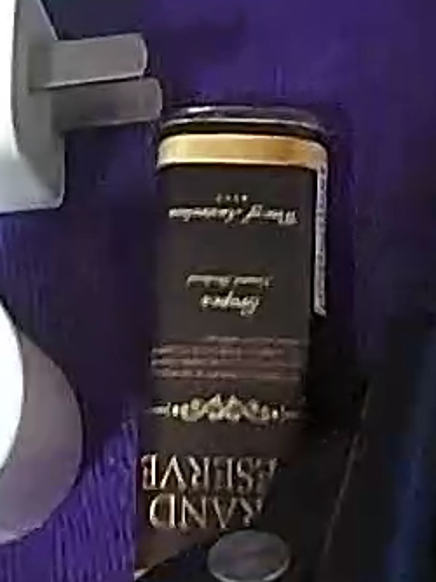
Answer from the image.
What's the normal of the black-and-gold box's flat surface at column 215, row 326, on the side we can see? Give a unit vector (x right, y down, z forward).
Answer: [-0.10, -0.29, -0.95]
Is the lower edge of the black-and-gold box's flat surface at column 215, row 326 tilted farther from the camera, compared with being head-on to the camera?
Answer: no
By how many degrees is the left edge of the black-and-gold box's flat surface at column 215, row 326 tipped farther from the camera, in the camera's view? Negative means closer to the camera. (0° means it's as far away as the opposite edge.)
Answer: 6
